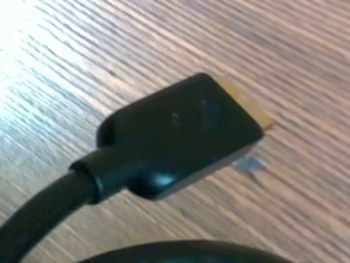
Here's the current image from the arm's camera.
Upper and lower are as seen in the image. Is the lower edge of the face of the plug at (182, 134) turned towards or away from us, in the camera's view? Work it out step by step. Normal (right, down, forward): (0.45, -0.47, -0.76)
Result: towards us
